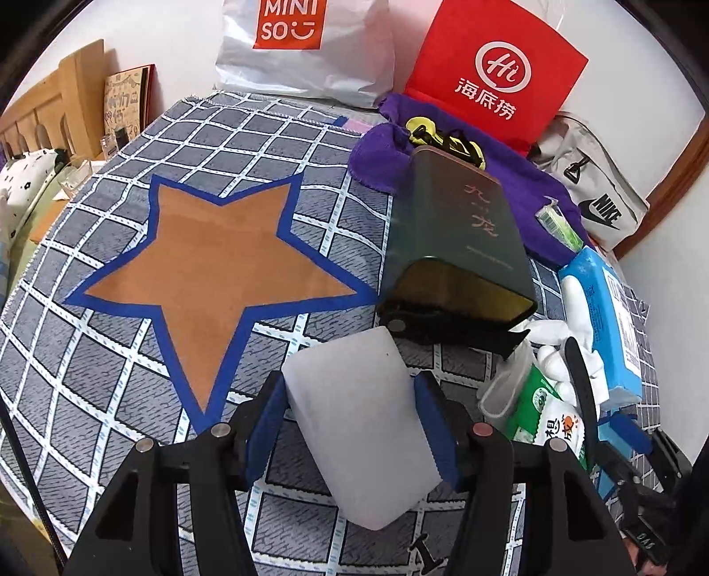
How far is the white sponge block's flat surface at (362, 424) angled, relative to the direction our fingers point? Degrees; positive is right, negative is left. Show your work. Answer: Normal (right, down, forward): [0.25, -0.44, -0.86]
Fingers: [-0.03, -0.19, 0.98]
Result: 16
